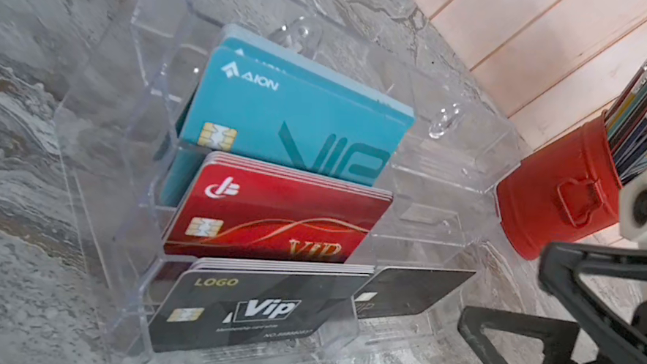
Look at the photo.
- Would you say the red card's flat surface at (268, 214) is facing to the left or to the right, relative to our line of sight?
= Right.
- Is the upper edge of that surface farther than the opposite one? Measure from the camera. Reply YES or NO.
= NO
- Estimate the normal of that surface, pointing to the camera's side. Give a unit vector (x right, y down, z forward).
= [0.41, 0.70, -0.59]
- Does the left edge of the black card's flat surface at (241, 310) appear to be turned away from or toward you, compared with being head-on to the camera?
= Toward.
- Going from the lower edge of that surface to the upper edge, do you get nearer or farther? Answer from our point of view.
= Nearer.
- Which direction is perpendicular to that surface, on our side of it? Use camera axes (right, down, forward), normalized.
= [0.36, 0.75, -0.55]
